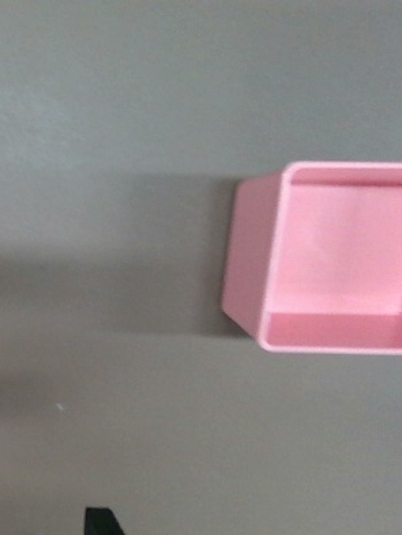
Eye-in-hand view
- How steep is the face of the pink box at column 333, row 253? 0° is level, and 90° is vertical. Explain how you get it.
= Normal (right, down, forward): (0.38, 0.14, -0.91)
Up: (0.38, 0.14, -0.92)
Result: 0 deg
